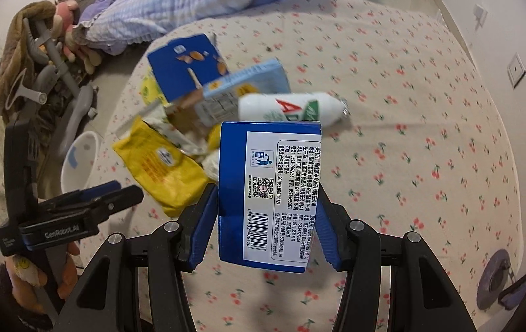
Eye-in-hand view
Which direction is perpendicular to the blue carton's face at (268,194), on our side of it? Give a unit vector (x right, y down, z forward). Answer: (-0.28, 0.10, -0.95)
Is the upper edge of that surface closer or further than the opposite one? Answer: closer
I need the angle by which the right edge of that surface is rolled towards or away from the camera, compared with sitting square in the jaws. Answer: towards by 16°
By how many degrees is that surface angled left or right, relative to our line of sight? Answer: left by 15°
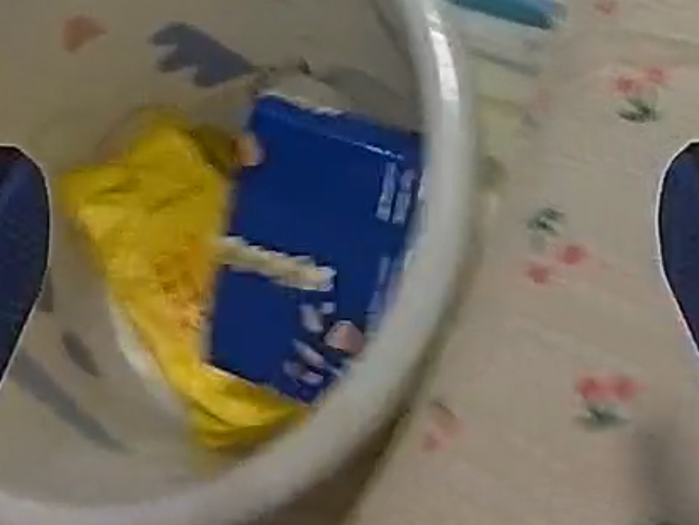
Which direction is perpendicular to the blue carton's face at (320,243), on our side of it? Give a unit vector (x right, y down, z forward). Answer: (-0.39, -0.03, -0.92)
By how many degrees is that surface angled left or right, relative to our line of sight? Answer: left by 25°
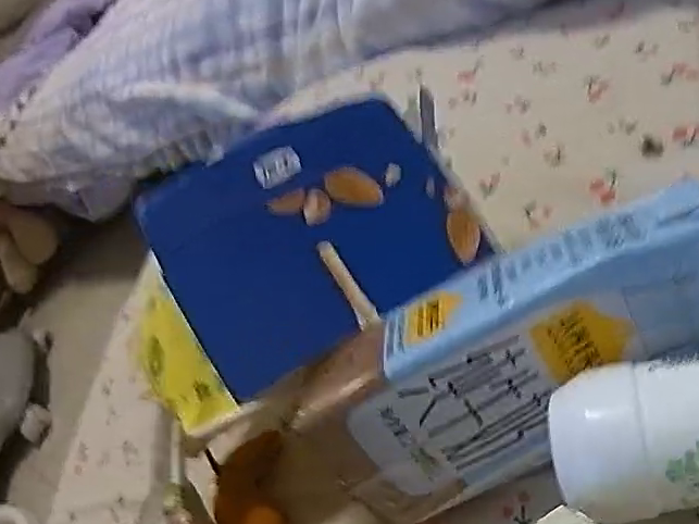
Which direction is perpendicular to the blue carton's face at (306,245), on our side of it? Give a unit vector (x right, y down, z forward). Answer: (0.15, -0.38, -0.91)
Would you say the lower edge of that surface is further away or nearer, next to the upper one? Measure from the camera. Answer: nearer
